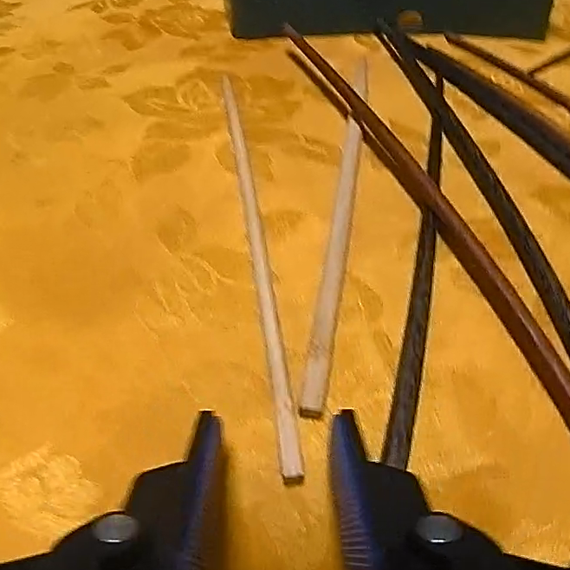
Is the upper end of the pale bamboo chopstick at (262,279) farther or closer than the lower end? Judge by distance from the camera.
Farther

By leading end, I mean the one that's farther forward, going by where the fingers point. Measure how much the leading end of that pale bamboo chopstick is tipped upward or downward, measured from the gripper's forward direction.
Up by 37 degrees

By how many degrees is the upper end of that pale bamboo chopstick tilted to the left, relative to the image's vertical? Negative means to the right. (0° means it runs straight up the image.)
10

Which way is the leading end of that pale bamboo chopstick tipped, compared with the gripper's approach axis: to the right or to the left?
Left

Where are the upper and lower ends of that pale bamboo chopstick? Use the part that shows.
(228,76) and (296,482)

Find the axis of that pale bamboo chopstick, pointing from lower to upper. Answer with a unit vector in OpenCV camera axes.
x=-0.15, y=-0.76, z=0.63

